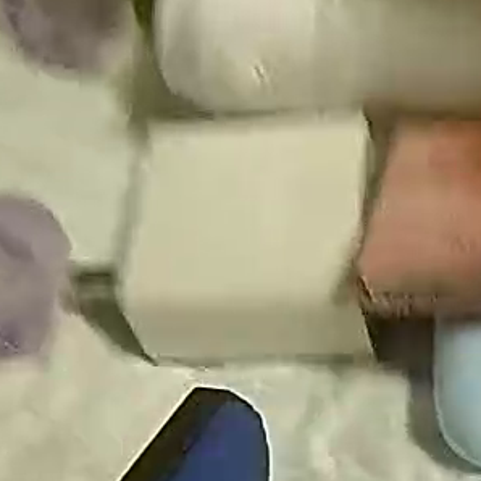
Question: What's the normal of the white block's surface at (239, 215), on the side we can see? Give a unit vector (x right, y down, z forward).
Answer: (-0.28, -0.49, -0.83)

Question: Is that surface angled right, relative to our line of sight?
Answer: No.

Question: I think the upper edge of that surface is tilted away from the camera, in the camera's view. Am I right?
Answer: Yes.

